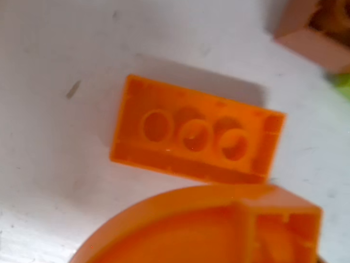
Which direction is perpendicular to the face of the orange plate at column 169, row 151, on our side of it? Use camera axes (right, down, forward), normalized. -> (0.28, 0.01, -0.96)
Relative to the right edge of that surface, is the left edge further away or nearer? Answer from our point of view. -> nearer
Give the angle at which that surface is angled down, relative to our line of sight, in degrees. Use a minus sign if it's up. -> 4
